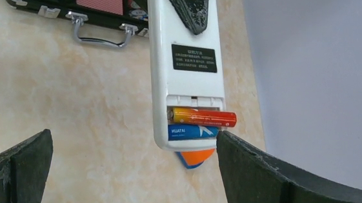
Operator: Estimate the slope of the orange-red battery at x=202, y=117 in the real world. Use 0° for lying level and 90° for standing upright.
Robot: 18°
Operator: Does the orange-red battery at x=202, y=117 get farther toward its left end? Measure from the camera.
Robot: no
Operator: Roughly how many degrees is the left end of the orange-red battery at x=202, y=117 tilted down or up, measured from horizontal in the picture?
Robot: up by 5°
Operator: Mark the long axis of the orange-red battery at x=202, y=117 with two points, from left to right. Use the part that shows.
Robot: x=170, y=114 and x=236, y=120
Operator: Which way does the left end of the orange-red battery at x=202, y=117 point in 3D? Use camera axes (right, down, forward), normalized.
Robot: [-0.92, -0.09, -0.37]
